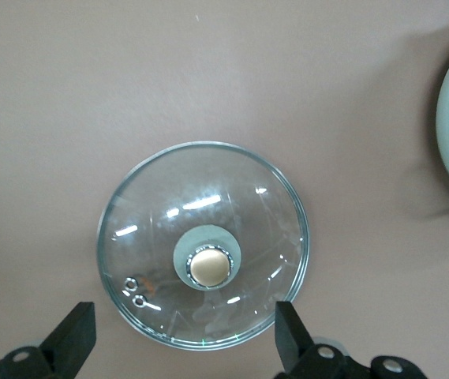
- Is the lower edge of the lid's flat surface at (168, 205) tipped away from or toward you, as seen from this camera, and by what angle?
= 6 deg away
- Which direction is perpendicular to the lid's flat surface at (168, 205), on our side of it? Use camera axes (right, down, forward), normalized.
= x=0.16, y=0.06, z=-0.99
